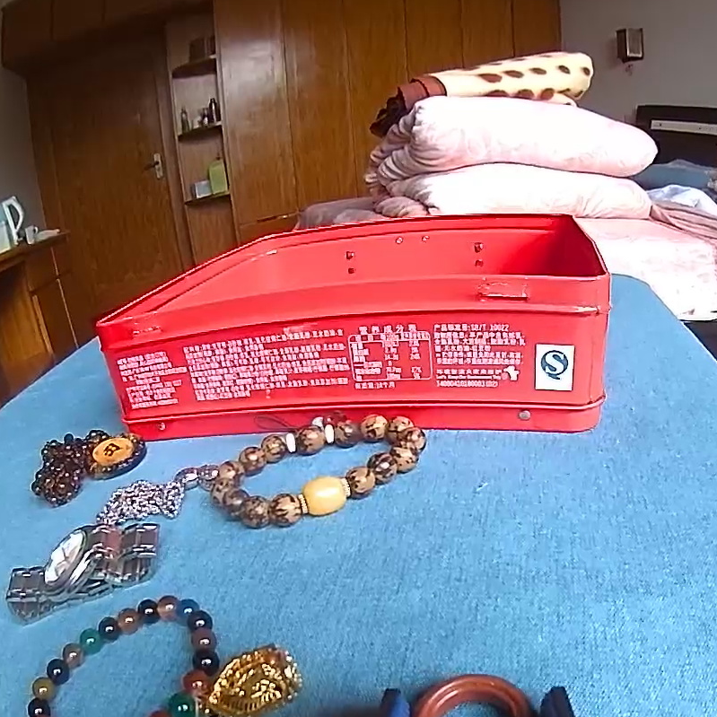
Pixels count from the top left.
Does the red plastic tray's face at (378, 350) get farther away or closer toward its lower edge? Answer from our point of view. farther away
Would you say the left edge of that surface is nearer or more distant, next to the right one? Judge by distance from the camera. more distant
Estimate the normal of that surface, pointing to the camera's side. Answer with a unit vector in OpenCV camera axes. x=-0.27, y=0.36, z=-0.89
